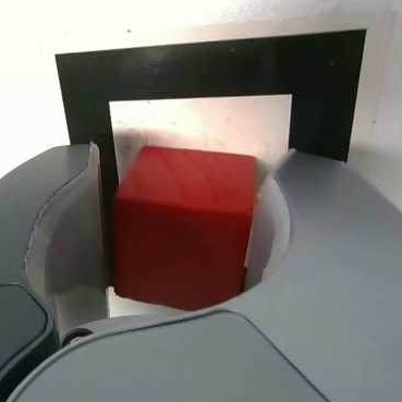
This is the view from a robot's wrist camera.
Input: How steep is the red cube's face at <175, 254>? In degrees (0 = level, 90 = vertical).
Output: 11°
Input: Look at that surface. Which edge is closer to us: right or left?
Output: Right
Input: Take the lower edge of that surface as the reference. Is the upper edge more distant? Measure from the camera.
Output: No
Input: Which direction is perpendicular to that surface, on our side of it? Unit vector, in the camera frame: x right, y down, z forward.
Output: (-0.12, 0.33, -0.94)
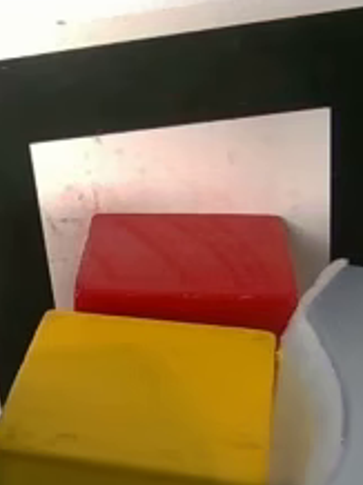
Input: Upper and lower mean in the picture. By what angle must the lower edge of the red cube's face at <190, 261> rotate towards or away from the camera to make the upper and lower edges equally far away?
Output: Turn it away from the camera by 65°
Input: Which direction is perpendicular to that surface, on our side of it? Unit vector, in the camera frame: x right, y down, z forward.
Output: (0.03, -0.91, -0.41)
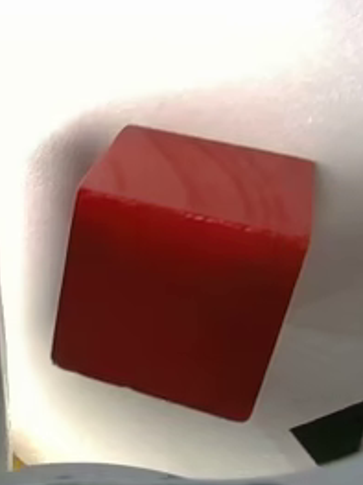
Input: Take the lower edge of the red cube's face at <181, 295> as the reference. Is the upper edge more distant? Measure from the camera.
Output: No
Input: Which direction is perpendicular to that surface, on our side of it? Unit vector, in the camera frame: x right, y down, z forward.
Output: (-0.15, 0.41, -0.90)
